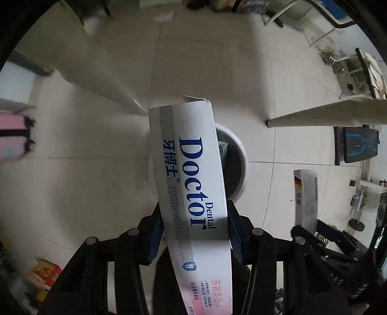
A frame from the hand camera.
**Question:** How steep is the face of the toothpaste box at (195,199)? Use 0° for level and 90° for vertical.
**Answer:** 11°

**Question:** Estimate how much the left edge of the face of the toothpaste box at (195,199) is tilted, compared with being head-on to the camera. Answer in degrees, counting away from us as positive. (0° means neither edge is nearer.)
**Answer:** 0

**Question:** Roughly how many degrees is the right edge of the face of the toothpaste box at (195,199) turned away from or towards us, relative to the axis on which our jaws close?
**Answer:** towards by 2°

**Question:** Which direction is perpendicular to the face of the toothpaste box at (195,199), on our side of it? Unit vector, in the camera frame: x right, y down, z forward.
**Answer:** (-0.02, -0.04, -1.00)

